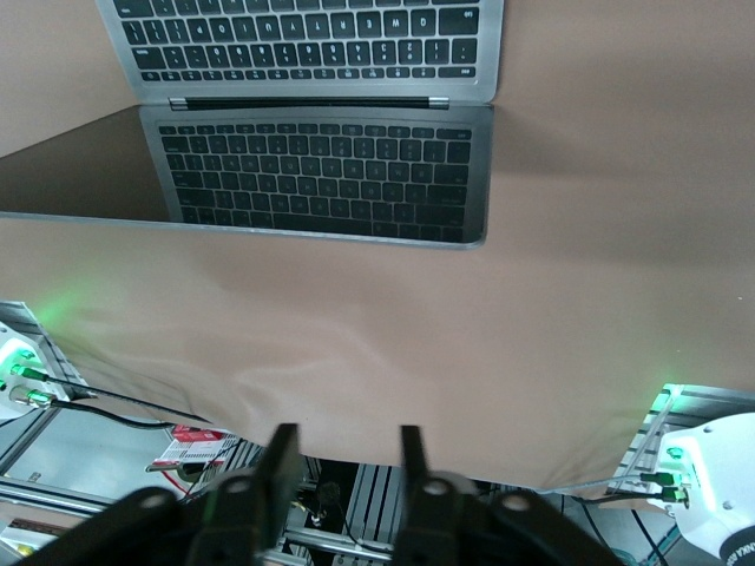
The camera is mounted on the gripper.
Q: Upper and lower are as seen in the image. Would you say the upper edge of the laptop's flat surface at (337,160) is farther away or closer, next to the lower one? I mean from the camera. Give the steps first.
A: Normal (right, down, forward): x=-0.08, y=-0.80, z=-0.59
Result: farther away
